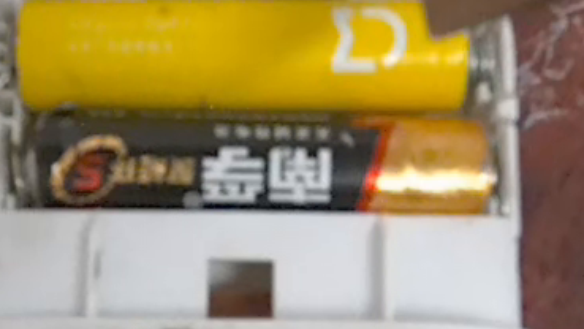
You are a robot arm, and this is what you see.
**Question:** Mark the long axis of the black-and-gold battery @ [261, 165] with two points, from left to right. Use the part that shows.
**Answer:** [26, 162] and [498, 169]

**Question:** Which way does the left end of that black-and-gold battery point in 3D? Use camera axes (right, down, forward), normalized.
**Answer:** (-1.00, -0.02, -0.01)

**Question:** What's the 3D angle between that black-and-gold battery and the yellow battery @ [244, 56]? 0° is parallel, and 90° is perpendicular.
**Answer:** 2°

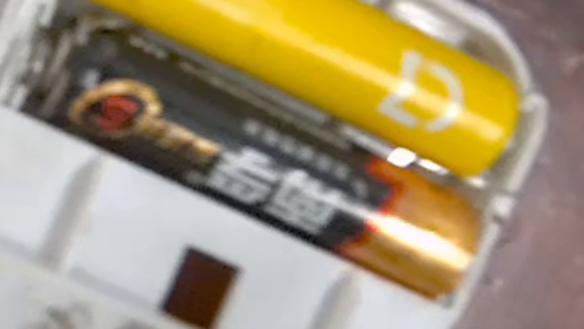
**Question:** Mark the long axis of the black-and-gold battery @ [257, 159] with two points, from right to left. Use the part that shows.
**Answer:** [471, 263] and [61, 64]

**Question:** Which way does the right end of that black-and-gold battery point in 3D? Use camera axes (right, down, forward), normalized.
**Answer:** (0.83, 0.39, 0.40)

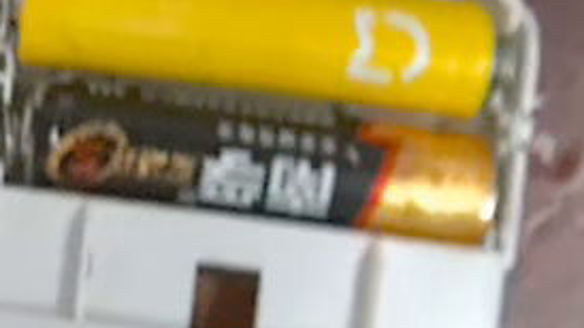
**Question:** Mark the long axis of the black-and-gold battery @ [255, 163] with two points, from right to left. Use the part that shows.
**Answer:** [498, 197] and [25, 130]

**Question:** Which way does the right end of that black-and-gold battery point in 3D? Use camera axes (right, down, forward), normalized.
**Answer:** (0.98, 0.13, 0.17)

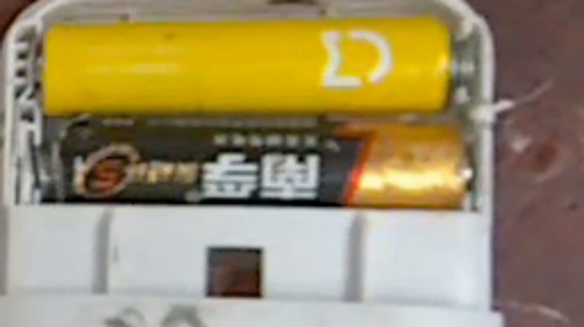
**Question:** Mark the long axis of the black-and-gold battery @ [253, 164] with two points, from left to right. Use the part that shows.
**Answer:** [54, 163] and [471, 164]

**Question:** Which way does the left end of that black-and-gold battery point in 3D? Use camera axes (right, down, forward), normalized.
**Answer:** (-0.99, -0.02, -0.13)

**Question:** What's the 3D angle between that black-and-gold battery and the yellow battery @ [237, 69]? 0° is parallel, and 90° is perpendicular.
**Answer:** 2°

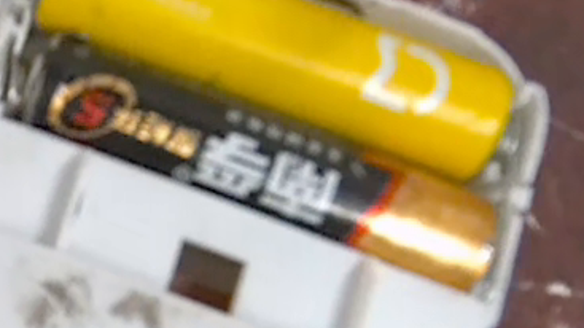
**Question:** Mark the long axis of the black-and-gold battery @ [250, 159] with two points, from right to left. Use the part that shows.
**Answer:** [496, 257] and [30, 71]

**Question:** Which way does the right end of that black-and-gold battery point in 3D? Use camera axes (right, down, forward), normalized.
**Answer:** (0.90, 0.37, 0.23)

